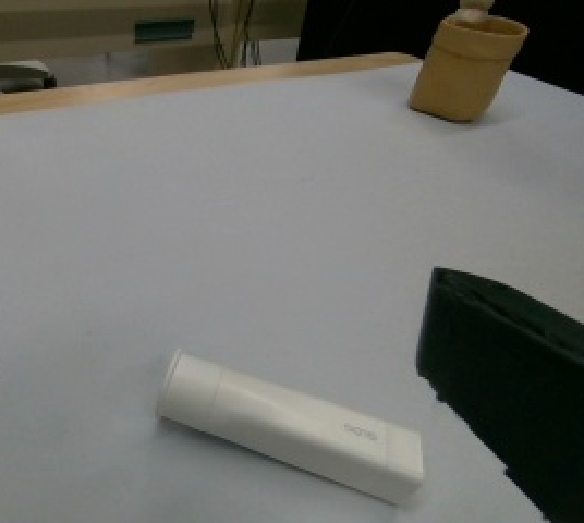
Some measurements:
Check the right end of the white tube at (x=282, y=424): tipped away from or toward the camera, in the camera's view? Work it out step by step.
Ends: right (x=422, y=476); left (x=165, y=380)
Axis, left to right (right, down, forward): (0.94, 0.32, 0.13)
Result: Away.
